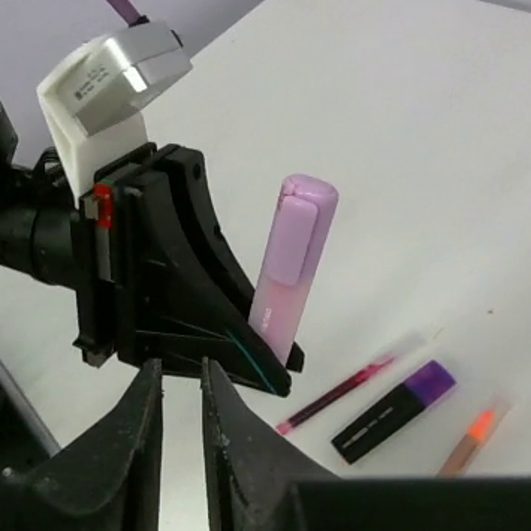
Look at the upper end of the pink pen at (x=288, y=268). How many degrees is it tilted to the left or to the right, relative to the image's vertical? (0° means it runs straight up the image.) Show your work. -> Ends: upper (x=313, y=177); lower (x=264, y=357)
Result: right by 15°
